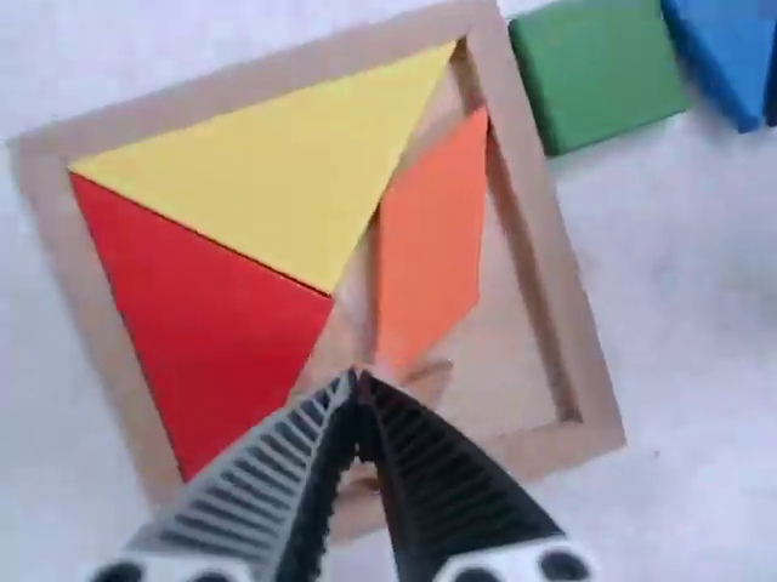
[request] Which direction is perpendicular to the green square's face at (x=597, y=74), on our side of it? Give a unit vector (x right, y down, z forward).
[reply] x=0.05, y=0.13, z=-0.99
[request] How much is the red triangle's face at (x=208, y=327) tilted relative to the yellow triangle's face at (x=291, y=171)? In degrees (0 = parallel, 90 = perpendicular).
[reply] 4°
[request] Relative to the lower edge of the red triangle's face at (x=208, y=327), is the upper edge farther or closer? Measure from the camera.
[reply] closer
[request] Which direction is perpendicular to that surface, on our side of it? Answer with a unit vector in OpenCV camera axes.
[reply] x=0.05, y=0.21, z=-0.98
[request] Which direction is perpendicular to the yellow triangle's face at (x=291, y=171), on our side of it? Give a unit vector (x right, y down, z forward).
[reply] x=0.09, y=0.14, z=-0.99
